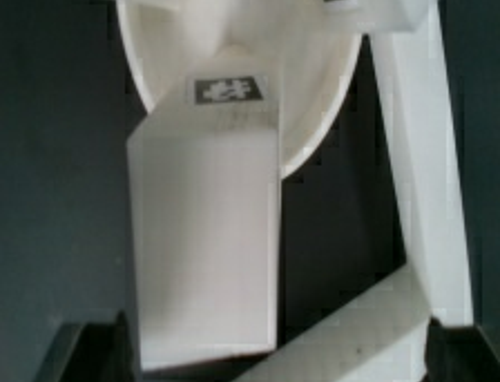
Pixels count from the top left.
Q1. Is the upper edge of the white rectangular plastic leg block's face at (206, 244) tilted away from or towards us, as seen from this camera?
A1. towards

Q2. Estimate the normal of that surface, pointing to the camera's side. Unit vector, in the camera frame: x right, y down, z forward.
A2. [0.08, 0.35, -0.93]

